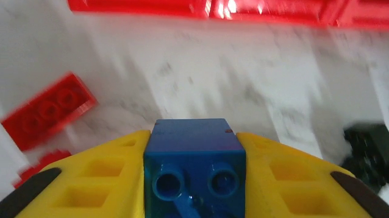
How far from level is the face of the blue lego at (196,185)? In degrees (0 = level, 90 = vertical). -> 12°
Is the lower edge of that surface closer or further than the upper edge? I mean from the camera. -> further
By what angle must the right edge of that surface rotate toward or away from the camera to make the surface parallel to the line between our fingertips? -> turn it 5° toward the camera
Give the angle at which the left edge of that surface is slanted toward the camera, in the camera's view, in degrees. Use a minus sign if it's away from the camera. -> 5
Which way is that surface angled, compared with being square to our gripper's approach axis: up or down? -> up
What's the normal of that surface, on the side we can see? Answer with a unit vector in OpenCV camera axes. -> x=0.07, y=0.18, z=-0.98
